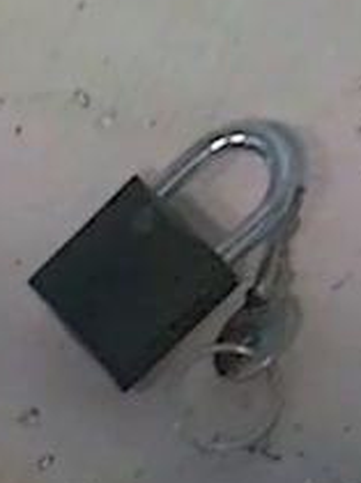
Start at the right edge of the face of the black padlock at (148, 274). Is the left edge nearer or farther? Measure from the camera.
farther

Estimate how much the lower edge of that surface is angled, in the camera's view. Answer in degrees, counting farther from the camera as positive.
-30

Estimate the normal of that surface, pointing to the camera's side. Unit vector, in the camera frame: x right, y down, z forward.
x=-0.30, y=-0.49, z=-0.82

